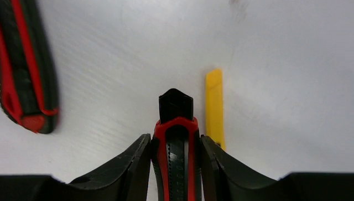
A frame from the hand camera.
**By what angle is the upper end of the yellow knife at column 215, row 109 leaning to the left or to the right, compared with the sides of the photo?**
to the left by 2 degrees

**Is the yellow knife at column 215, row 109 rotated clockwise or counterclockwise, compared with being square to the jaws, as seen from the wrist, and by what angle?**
counterclockwise by 6 degrees

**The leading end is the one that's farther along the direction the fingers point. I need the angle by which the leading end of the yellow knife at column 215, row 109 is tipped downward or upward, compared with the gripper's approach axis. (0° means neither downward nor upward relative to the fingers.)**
upward by 60 degrees

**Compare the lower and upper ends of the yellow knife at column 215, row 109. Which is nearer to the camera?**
the upper end

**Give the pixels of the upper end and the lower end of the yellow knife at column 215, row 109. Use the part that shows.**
column 213, row 68 and column 216, row 150

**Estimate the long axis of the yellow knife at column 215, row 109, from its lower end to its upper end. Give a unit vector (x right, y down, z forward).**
x=-0.09, y=-0.96, z=-0.28

